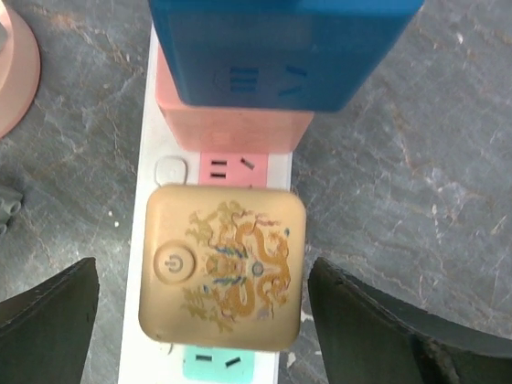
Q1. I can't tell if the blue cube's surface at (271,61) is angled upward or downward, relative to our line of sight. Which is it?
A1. Down

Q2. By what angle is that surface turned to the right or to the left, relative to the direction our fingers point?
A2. 4° left

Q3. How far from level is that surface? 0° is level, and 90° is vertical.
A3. 87°

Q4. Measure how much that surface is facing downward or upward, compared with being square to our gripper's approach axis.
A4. 31° down

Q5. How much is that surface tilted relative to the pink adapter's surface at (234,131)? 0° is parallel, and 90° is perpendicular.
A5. 2°

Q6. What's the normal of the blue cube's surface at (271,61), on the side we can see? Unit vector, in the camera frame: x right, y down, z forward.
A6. x=-0.03, y=0.98, z=-0.21

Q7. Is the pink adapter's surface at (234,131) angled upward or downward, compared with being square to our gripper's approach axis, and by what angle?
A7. 34° down

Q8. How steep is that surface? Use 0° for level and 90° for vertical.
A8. 89°

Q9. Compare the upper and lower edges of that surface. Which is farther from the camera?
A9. Lower

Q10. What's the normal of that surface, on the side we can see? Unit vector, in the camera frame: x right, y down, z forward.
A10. x=-0.04, y=0.98, z=-0.17

